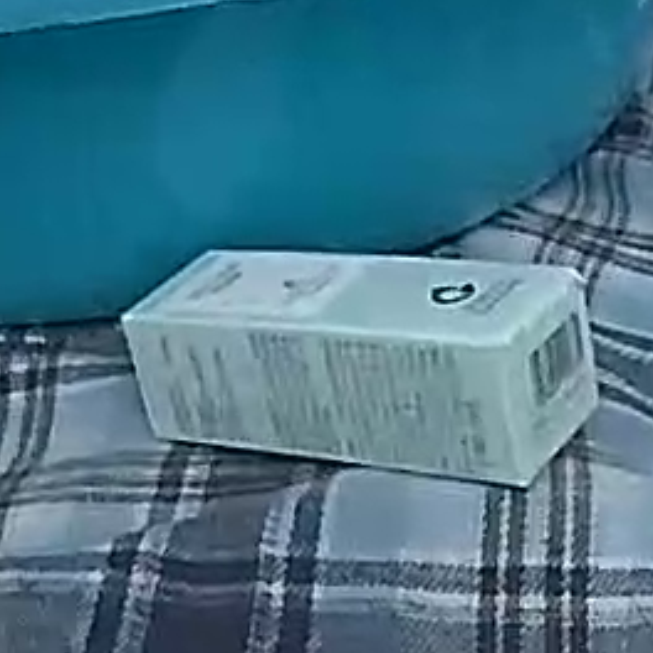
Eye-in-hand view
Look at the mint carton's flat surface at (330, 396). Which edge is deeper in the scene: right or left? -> left
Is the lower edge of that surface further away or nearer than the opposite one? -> further away
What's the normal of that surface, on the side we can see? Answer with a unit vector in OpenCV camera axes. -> (-0.54, 0.45, -0.71)
